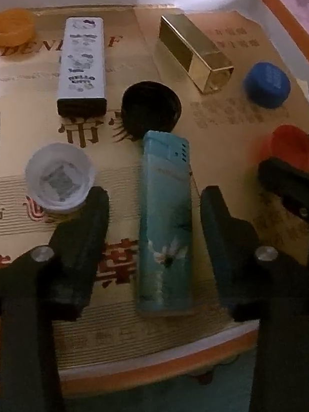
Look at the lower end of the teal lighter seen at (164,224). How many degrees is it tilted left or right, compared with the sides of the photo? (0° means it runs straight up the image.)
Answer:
left by 1 deg
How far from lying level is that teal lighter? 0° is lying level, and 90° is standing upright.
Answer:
4 deg
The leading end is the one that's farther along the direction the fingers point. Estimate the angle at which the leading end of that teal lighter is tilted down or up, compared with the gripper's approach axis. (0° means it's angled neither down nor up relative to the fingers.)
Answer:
up by 40 deg
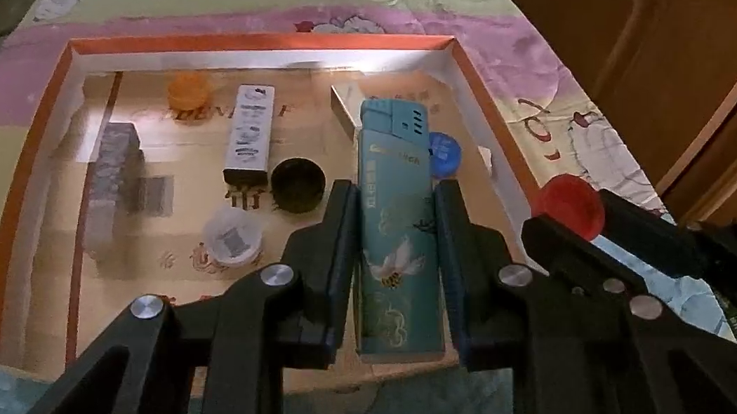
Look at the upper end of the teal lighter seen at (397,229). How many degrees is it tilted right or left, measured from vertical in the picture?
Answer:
left by 2 deg
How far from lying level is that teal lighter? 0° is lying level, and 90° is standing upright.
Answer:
7 deg
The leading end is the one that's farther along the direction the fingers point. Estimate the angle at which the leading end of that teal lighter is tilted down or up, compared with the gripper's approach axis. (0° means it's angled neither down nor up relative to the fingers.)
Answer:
up by 32 deg
